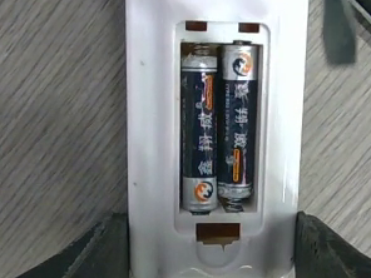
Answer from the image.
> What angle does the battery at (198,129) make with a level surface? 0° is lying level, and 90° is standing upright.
0°
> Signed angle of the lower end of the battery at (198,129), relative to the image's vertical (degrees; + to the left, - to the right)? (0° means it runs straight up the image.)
-1
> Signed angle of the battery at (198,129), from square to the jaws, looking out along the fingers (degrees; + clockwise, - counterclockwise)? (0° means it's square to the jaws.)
-1
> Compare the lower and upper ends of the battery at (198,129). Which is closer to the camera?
The upper end
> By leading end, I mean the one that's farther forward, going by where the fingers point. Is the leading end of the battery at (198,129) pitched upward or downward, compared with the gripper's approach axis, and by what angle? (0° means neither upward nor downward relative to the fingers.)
52° upward
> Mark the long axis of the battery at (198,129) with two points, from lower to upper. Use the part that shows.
(200,213) and (196,44)
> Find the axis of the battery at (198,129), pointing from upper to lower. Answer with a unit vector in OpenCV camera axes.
x=0.02, y=0.99, z=0.16
